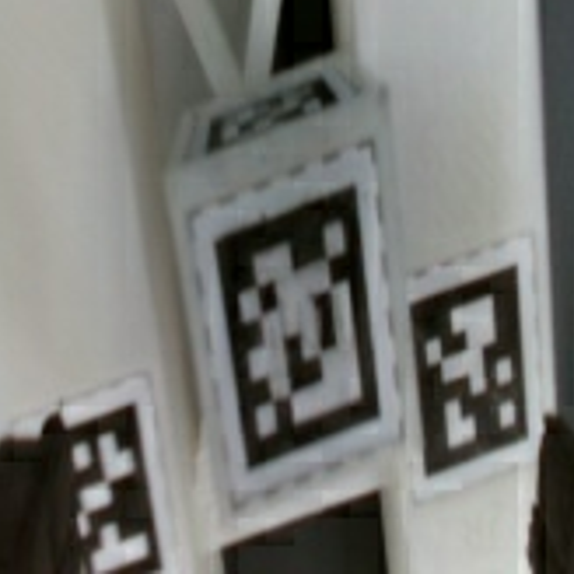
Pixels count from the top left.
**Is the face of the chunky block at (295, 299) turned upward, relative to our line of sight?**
No.

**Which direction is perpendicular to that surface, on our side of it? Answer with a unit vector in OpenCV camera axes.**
(0.08, 0.36, -0.93)

